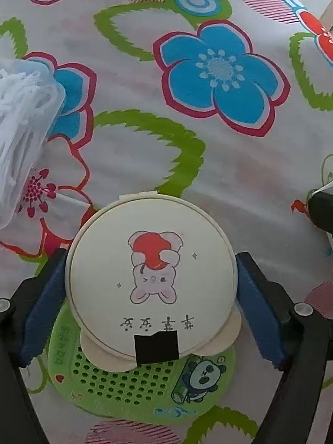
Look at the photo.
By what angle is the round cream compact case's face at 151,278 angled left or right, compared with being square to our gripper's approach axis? Right by 2°.
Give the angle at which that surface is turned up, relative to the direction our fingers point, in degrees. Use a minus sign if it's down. 37
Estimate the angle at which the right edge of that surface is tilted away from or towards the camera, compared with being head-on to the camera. Away by 2°.
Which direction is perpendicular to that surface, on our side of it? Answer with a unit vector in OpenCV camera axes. [0.10, -0.24, -0.97]
